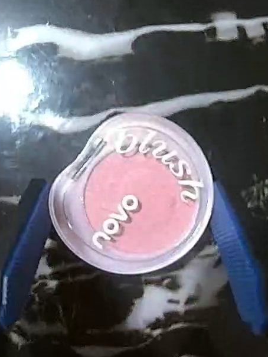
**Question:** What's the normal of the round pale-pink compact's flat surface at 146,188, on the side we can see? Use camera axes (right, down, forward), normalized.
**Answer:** (-0.04, -0.04, -1.00)

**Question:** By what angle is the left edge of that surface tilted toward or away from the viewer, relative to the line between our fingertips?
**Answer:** Away by 3°

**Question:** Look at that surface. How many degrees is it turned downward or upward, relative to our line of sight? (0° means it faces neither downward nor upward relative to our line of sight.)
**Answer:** Up by 1°

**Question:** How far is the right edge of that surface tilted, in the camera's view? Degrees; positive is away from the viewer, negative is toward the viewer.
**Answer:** 0

